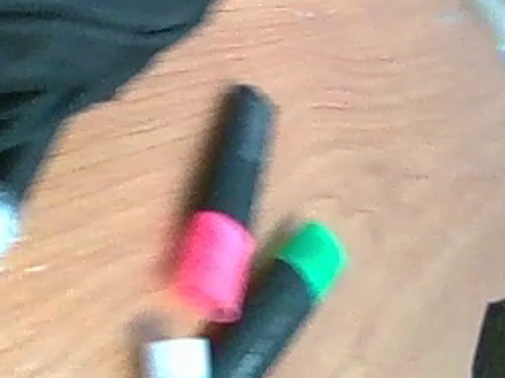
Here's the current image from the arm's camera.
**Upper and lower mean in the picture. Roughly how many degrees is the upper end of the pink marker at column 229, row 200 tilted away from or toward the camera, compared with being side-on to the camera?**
37° away from the camera

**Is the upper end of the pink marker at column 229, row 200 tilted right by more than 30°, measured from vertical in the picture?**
nope

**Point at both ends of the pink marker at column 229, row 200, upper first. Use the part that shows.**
column 257, row 88 and column 201, row 317

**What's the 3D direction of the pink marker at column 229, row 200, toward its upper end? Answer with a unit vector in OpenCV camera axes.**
x=0.18, y=-0.78, z=0.60

